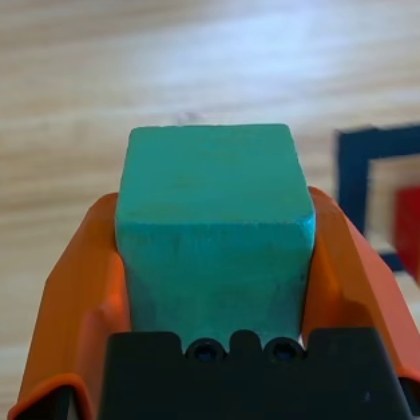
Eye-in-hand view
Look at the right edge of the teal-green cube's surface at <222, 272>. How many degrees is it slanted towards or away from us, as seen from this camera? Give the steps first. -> Normal (right, down, forward): (0.04, 0.56, -0.83)
Result: 4° away
